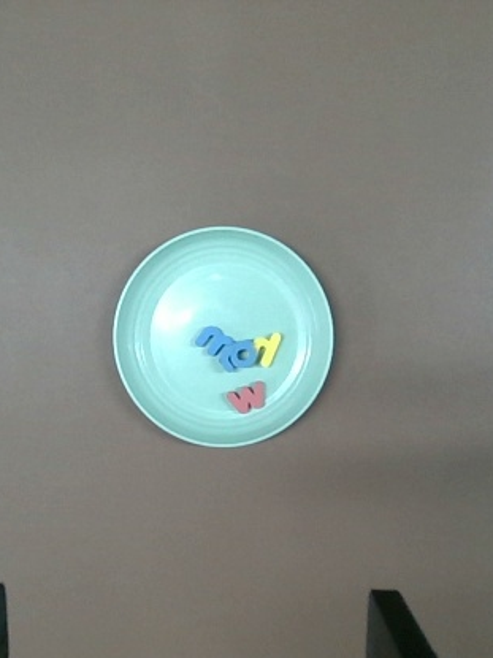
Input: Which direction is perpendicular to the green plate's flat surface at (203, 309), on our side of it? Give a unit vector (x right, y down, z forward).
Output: x=0.00, y=-0.01, z=-1.00
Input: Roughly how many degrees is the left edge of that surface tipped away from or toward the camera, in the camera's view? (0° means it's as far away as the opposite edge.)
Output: 4° away from the camera
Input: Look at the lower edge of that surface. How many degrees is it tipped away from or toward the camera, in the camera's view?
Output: 3° toward the camera
